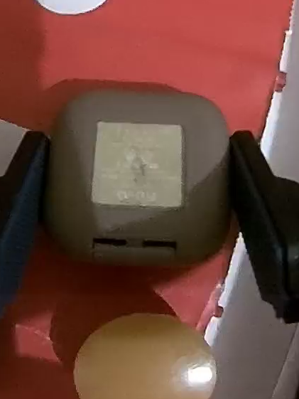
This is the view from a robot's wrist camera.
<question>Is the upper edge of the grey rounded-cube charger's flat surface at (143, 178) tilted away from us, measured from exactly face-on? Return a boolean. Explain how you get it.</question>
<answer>Normal (right, down, forward): x=0.01, y=-0.14, z=-0.99
Result: true</answer>
